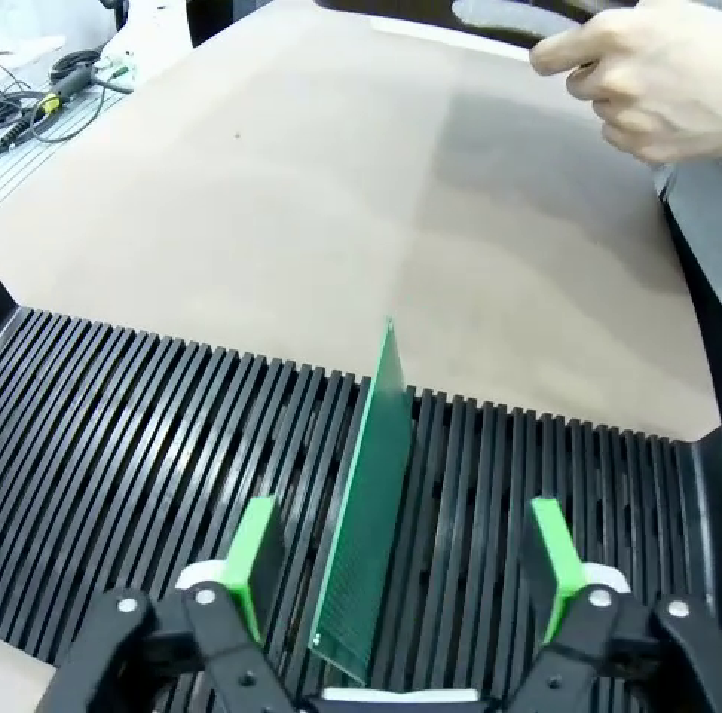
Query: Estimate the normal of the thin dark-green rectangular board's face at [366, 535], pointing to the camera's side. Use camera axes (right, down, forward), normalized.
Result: x=0.96, y=0.04, z=-0.28
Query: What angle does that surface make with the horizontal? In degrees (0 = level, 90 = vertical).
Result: 76 deg
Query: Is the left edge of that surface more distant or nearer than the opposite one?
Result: nearer
